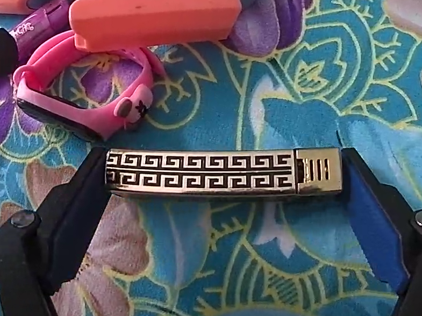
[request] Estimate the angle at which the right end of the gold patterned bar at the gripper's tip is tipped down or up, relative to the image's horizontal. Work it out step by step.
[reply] Ends: right (341, 169); left (105, 171)
Result: 0 degrees
